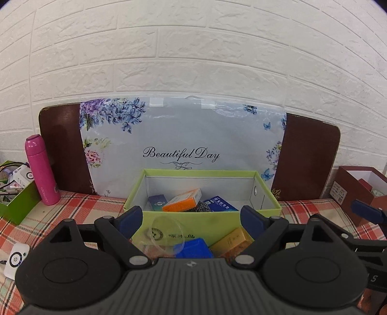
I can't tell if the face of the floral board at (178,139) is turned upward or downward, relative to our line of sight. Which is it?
Downward
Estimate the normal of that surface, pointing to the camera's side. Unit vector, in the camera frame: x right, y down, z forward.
(0.03, 0.41, -0.91)
